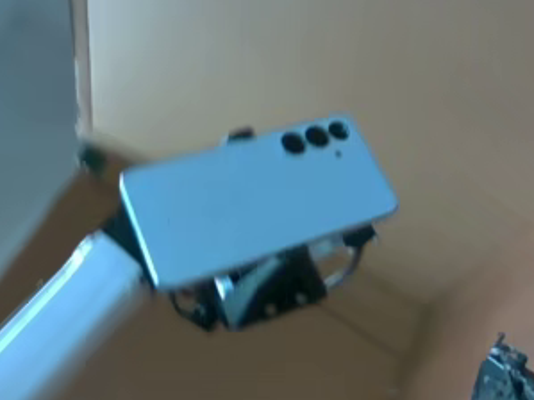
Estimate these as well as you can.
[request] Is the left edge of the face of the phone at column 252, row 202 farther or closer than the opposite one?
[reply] closer
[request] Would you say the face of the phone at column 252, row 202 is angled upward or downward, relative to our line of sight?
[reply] upward
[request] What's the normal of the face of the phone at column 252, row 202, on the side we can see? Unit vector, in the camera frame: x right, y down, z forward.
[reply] [0.22, -0.44, -0.87]
